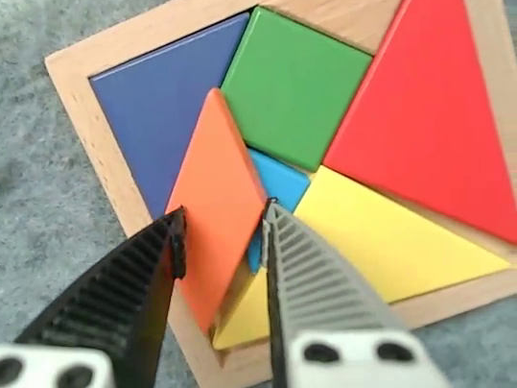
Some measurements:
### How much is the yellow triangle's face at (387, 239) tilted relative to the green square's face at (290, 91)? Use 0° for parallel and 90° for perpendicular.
2°.

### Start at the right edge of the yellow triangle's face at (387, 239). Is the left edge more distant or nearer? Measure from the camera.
Nearer.

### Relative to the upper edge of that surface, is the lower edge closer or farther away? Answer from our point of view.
Farther away.

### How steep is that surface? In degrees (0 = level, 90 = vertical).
1°.

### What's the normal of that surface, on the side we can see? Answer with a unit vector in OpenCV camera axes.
x=0.10, y=0.32, z=-0.94

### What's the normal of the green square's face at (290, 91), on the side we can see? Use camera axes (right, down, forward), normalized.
x=0.08, y=0.30, z=-0.95

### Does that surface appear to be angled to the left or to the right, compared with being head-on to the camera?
Right.

